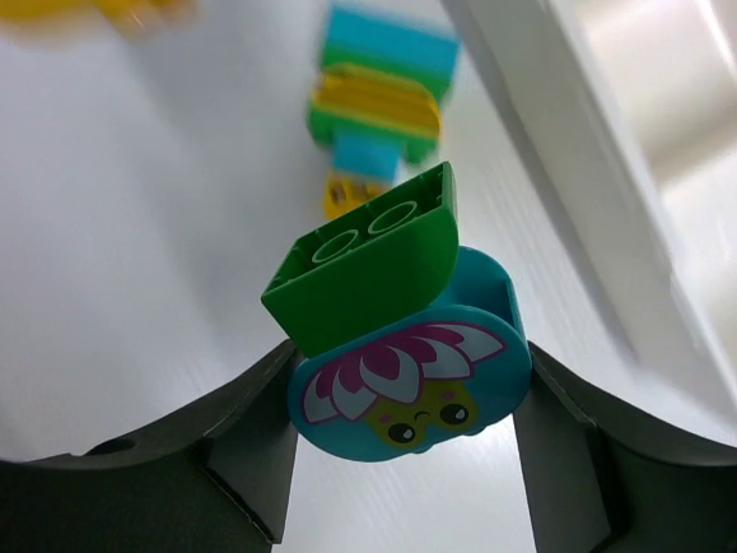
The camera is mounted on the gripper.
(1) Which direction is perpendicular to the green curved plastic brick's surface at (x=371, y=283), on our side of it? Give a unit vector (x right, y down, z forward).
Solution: (-0.06, 0.45, -0.89)
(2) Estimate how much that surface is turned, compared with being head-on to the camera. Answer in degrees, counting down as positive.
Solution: 28
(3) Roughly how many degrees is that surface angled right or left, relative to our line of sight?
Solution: left by 4 deg
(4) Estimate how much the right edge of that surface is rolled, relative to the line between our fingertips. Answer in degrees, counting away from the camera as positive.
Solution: 1
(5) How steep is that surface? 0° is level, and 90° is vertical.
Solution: 23 deg
